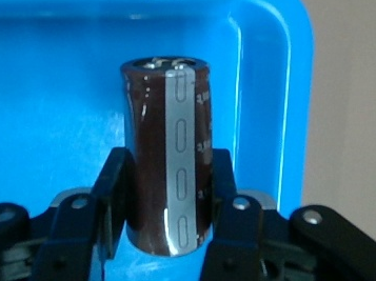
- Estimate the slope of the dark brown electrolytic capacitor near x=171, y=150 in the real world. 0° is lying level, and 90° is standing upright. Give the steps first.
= Ends: lower x=174, y=254; upper x=168, y=57
Axis, upper to lower (right, down, forward): (0.03, 0.95, 0.32)
Up: (0.23, 0.42, -0.88)
Result: 7°.
